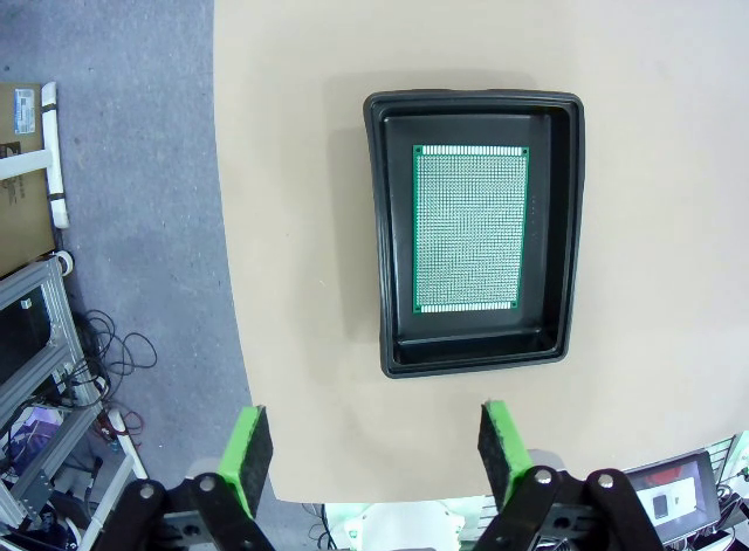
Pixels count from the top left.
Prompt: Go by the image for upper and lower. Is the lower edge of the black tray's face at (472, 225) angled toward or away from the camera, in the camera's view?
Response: Away.

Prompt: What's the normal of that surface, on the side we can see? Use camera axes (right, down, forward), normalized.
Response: x=0.01, y=0.36, z=-0.93

